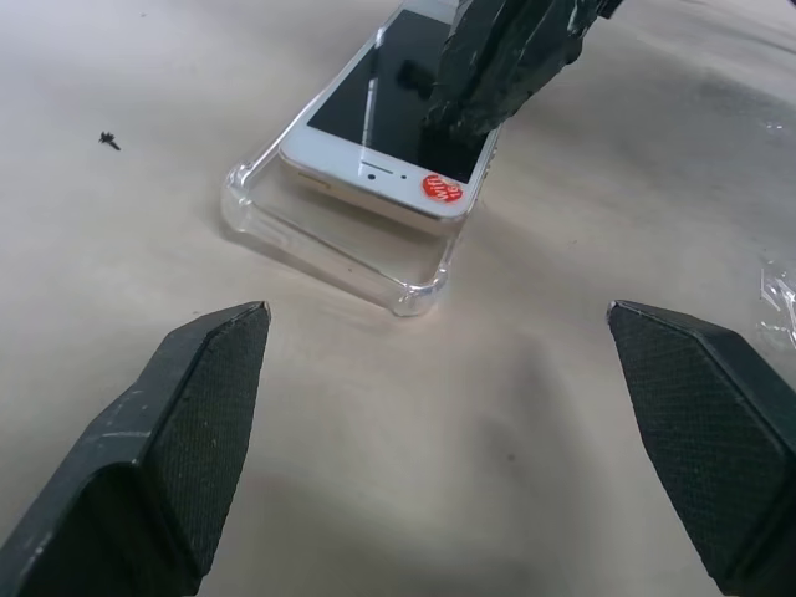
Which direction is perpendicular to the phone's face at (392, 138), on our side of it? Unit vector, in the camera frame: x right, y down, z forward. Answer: x=0.14, y=-0.57, z=-0.81
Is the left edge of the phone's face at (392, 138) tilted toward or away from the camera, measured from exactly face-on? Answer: toward
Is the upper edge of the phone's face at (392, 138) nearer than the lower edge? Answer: no
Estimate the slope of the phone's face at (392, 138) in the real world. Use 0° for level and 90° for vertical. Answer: 3 degrees
